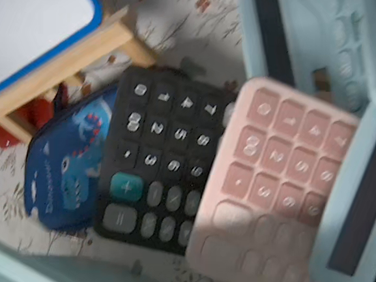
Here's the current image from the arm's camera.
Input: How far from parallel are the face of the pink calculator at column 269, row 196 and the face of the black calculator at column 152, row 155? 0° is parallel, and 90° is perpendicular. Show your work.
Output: Normal (right, down, forward): (0.02, 0.03, -1.00)
Other normal: (0.07, -0.03, -1.00)
Result: 4 deg.
